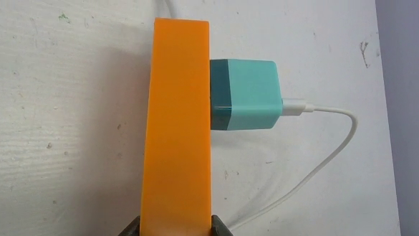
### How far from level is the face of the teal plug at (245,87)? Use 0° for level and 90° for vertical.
32 degrees

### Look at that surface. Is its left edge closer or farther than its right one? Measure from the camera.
closer

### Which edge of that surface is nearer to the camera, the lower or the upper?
the lower edge

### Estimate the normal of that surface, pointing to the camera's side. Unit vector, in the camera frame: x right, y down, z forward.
x=0.21, y=-0.46, z=-0.86

